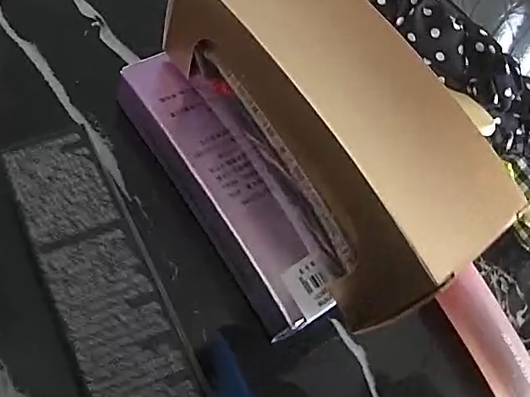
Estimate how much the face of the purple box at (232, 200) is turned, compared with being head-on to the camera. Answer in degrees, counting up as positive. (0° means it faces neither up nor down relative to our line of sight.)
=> 26
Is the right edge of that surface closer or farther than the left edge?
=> farther
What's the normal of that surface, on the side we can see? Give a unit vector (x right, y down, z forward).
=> x=0.26, y=-0.44, z=-0.86
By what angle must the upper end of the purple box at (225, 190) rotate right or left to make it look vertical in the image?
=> turn it 35° right
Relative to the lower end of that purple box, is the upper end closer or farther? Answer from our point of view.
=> farther
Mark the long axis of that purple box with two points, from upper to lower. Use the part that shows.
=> (131, 63) and (312, 321)
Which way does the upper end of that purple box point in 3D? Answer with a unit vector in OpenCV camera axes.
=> x=-0.57, y=-0.79, z=0.23
